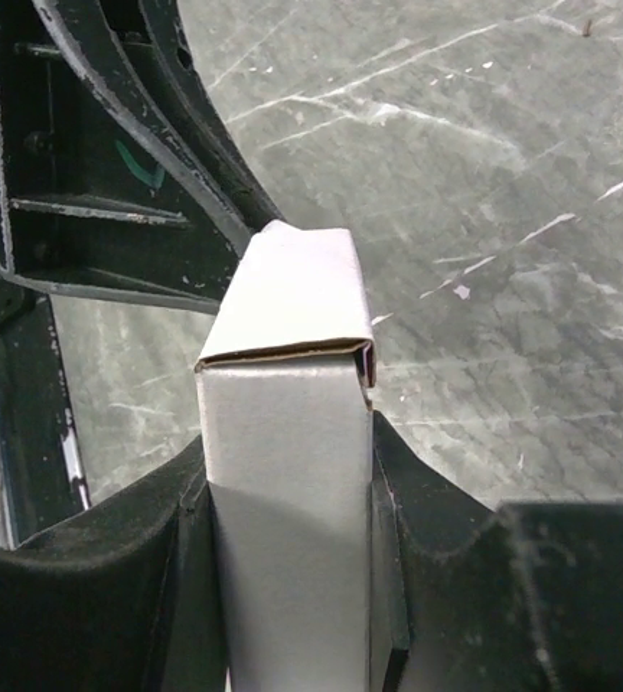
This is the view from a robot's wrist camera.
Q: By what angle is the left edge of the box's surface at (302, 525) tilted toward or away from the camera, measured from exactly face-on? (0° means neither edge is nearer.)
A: 5 degrees away
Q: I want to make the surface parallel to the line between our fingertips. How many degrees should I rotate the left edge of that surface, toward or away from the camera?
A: turn it 2 degrees toward the camera
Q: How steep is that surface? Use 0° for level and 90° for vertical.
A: 39 degrees
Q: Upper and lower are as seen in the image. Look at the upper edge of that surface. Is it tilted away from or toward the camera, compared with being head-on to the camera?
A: toward
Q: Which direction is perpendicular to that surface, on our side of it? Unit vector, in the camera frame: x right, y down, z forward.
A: (-0.07, 0.30, -0.95)
